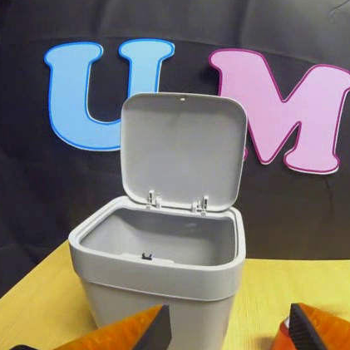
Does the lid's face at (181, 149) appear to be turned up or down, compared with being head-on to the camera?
down
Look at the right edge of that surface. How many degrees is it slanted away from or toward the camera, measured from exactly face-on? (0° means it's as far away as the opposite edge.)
toward by 5°
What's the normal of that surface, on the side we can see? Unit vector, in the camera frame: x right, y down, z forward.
[-0.10, 0.31, -0.94]
